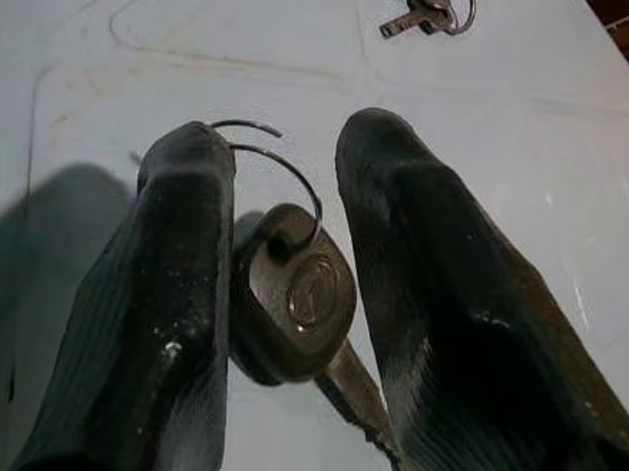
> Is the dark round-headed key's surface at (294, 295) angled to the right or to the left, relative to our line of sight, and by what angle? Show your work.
Normal (right, down, forward): (0.65, -0.15, -0.75)
Result: 39 degrees to the right
